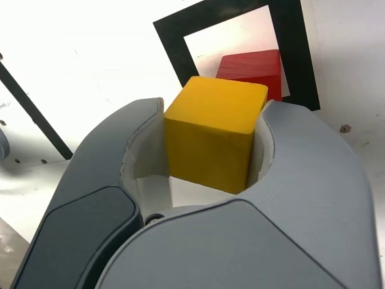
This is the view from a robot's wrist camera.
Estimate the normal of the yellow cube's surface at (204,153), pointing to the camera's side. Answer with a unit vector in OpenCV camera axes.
x=-0.30, y=0.53, z=-0.79
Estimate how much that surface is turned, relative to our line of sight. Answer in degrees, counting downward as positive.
35
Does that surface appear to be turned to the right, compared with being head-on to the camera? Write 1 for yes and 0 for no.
0
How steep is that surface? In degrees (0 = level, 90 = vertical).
9°
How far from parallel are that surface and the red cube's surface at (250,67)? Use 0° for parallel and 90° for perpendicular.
81°
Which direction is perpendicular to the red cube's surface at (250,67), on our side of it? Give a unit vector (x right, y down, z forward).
x=-0.17, y=-0.76, z=-0.63
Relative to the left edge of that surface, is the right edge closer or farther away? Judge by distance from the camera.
closer
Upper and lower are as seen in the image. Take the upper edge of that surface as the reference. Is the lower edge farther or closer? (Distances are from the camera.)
closer
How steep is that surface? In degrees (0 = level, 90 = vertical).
89°
